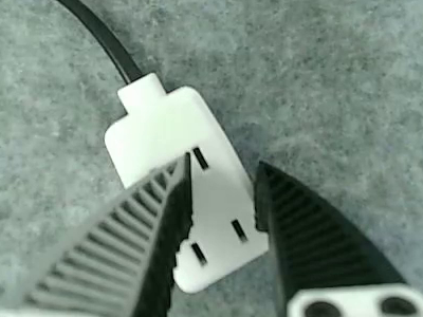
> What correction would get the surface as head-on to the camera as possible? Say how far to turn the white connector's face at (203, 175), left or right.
turn it right by 3°
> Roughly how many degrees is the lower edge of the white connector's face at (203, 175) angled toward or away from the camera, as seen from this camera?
away from the camera by 5°
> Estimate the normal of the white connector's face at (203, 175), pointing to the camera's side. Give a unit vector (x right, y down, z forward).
x=-0.04, y=0.04, z=-1.00
